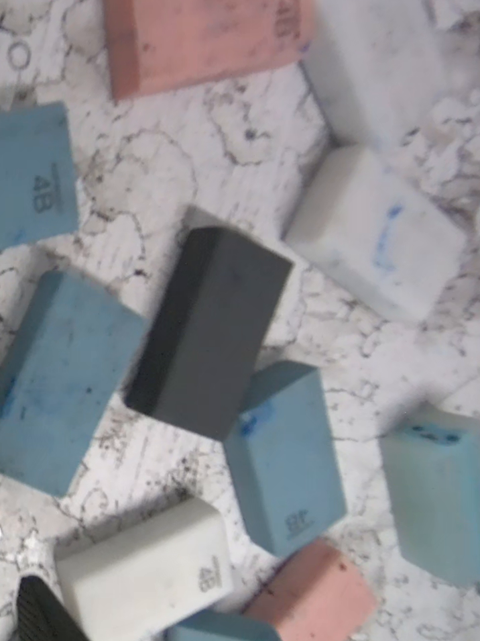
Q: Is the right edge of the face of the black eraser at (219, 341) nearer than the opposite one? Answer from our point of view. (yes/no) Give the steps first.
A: Normal (right, down, forward): (0.75, 0.15, -0.65)
Result: no
